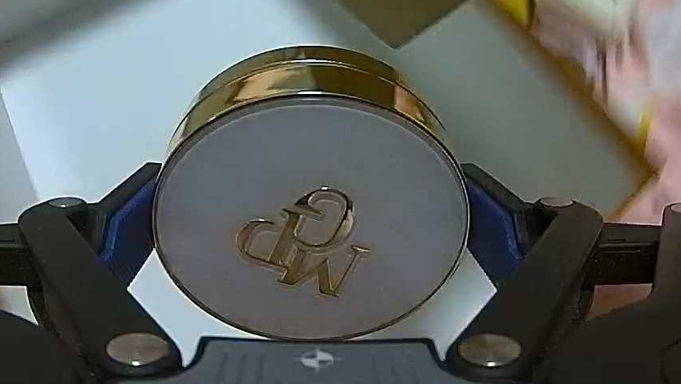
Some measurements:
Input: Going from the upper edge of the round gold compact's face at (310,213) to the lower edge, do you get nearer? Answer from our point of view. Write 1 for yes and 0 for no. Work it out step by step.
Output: Normal (right, down, forward): (0.04, 0.46, -0.89)
Result: 0
